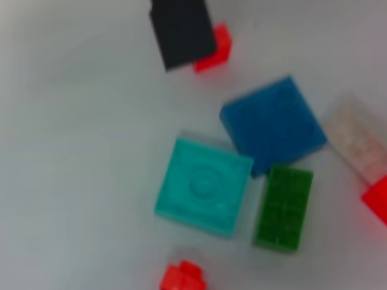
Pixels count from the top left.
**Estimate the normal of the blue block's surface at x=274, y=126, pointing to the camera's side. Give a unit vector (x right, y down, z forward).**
(0.08, -0.32, -0.94)

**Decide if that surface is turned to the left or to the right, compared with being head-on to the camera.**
Right

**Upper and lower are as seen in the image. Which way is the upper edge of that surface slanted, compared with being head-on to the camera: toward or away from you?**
Away

